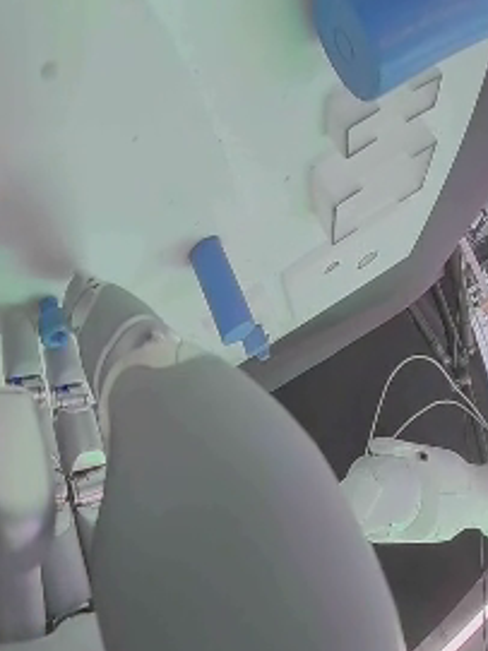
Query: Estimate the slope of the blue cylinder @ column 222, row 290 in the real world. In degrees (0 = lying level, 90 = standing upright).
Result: 85 deg
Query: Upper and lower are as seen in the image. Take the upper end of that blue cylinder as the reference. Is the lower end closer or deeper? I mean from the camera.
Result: closer
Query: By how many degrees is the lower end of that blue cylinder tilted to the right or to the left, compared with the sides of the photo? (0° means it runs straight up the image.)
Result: right by 24 deg
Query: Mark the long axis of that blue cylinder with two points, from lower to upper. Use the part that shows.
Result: column 243, row 339 and column 200, row 242
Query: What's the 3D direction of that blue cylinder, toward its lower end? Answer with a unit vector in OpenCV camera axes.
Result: (0.44, 0.82, -0.38)
